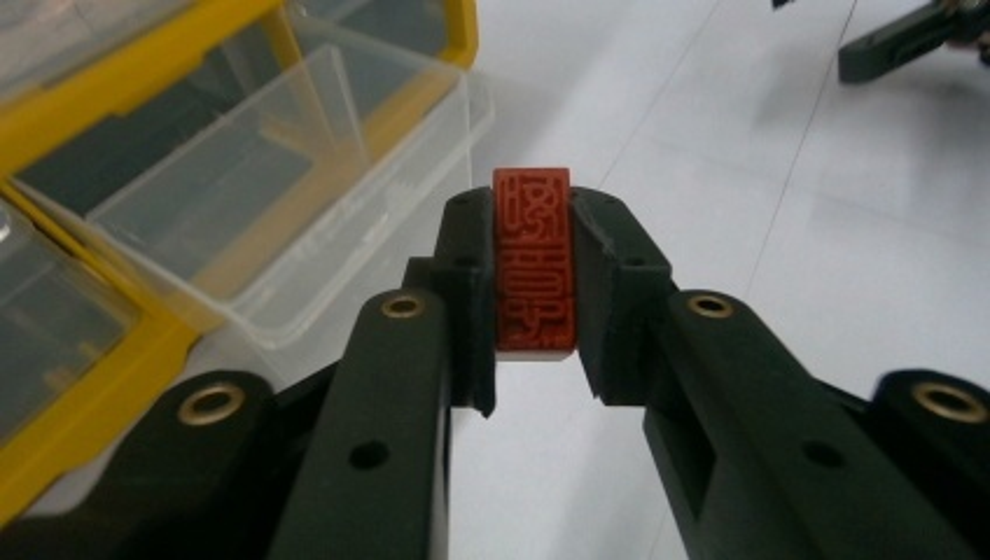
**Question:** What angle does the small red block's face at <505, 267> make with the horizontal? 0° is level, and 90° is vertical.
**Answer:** 21 deg.

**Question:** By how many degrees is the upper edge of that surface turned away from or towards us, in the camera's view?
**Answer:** Away by 15 deg.

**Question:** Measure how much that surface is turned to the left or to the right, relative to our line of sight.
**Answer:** 0 deg.

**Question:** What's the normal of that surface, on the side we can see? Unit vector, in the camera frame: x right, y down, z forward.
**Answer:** [-0.01, -0.24, -0.97]

